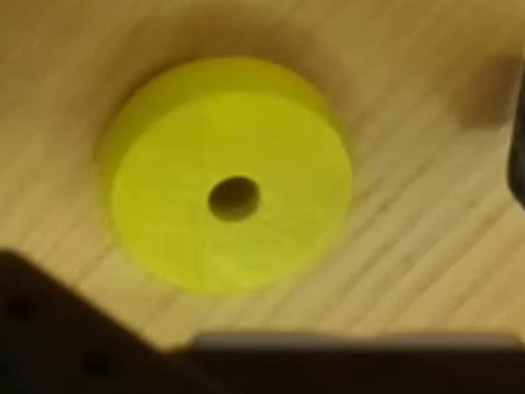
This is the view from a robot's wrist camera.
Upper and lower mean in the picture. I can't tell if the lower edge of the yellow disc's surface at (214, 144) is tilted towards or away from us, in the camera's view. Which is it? away
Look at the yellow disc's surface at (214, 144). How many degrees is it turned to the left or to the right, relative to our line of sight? right by 11°
